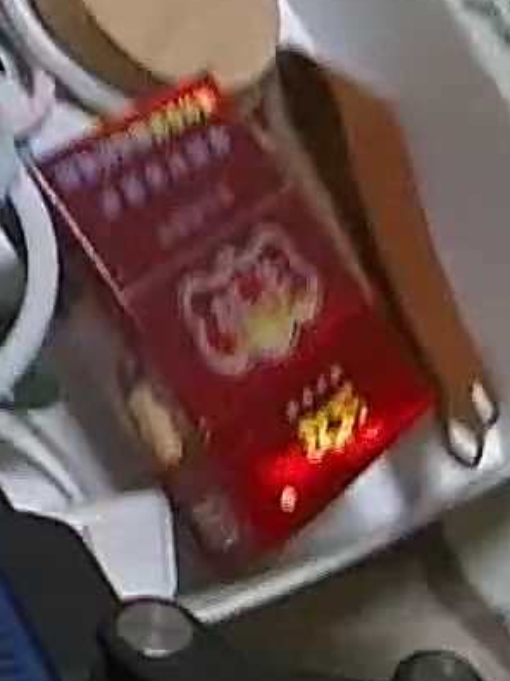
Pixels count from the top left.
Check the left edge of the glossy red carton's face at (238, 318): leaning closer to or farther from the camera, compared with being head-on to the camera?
Closer to the camera
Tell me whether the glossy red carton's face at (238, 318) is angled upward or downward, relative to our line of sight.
Upward
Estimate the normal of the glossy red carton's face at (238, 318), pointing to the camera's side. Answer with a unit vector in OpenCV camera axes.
x=0.51, y=-0.37, z=-0.78
